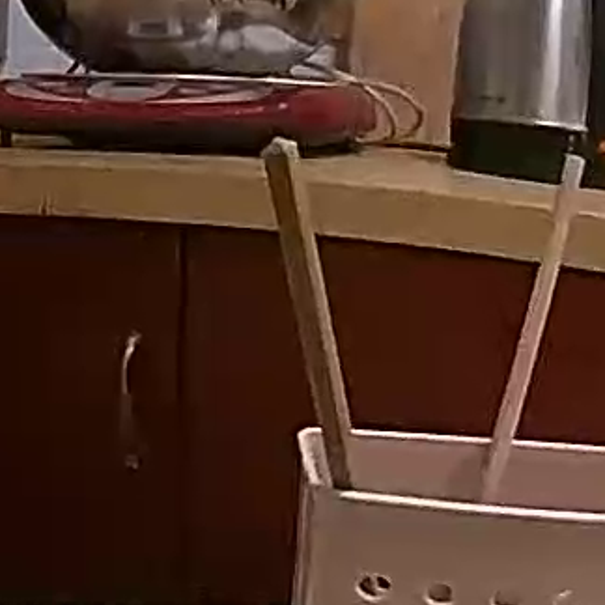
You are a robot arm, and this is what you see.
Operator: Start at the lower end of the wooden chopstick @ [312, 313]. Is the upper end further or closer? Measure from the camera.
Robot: Closer
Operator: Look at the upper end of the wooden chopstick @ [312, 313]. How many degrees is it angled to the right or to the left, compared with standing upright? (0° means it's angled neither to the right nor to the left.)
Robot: 14 degrees left
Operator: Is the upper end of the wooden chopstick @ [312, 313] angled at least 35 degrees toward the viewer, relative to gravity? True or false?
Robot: False
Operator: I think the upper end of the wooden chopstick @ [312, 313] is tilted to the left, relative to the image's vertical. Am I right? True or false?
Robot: True
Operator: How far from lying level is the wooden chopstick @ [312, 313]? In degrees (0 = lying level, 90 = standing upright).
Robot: 65 degrees
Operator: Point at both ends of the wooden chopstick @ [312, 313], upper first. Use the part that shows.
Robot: [275, 139] and [346, 487]
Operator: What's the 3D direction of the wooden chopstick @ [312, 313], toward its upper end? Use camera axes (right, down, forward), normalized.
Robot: [-0.17, -0.84, -0.51]
